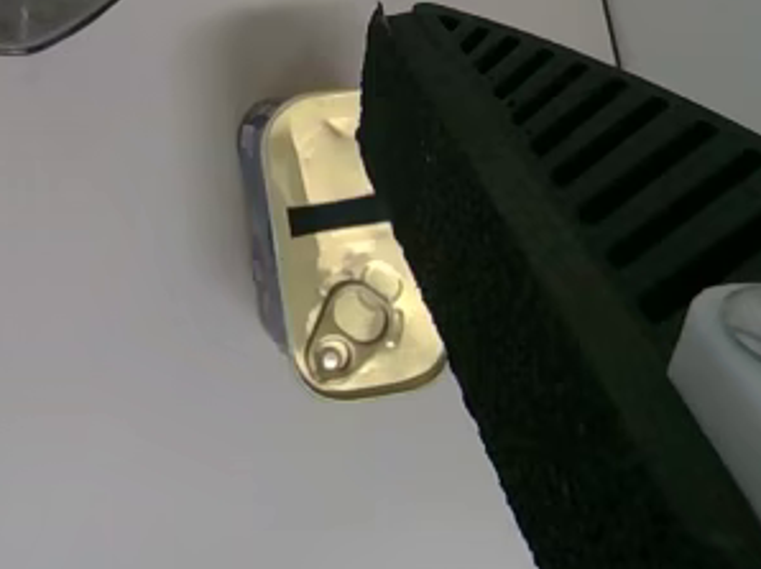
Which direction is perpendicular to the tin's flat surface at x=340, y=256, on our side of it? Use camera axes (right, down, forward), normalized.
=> (0.33, 0.19, -0.92)
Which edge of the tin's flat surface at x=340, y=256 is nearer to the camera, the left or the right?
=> Left.
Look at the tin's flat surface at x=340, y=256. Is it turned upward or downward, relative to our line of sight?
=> Down.
